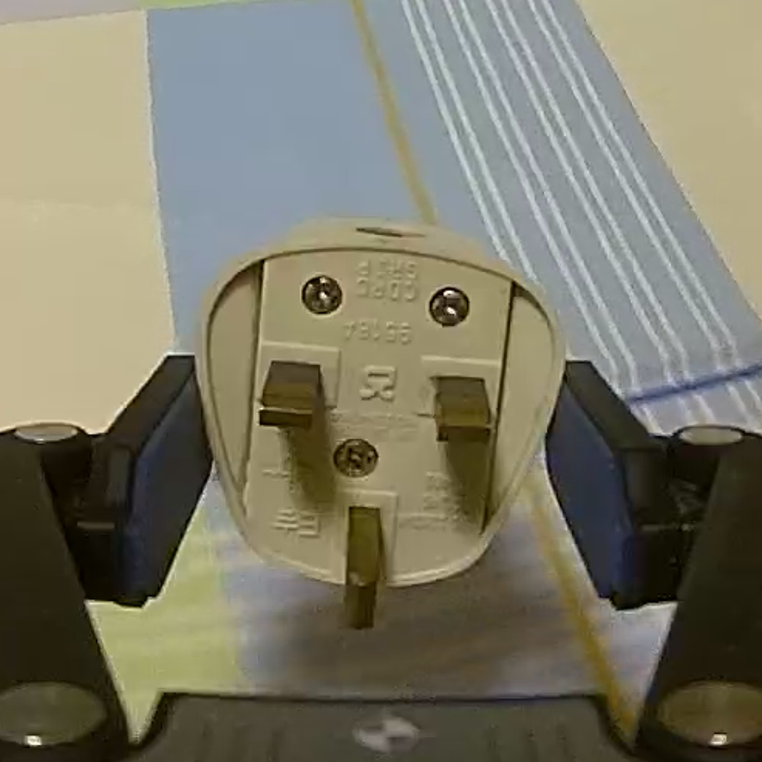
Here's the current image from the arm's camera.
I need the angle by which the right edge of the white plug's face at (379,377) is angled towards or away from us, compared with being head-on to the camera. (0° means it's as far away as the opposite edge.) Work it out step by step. Normal (right, down, forward): (0.04, 0.01, -1.00)
Result: Away from us by 2 degrees.
